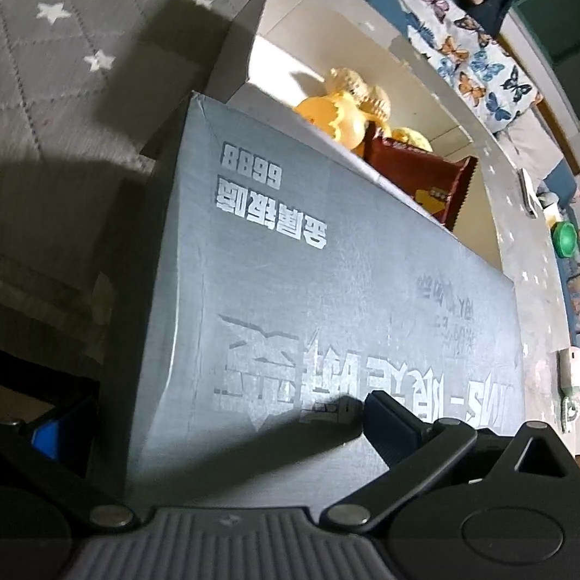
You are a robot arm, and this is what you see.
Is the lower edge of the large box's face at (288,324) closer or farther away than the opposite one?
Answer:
closer
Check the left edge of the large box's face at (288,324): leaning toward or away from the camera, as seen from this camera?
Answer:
toward
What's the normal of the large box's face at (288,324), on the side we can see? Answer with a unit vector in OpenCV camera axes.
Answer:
x=0.60, y=-0.19, z=-0.78
